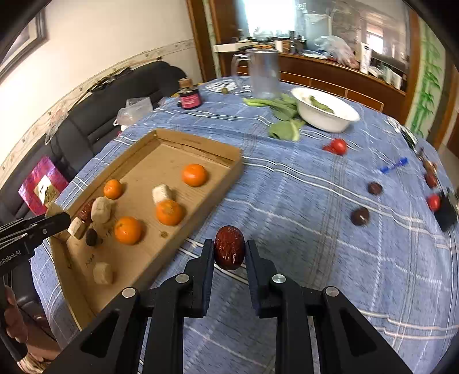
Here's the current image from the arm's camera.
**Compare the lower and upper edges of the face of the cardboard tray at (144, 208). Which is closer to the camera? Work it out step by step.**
Normal (right, down, forward): [-0.11, -0.66, -0.74]
Result: lower

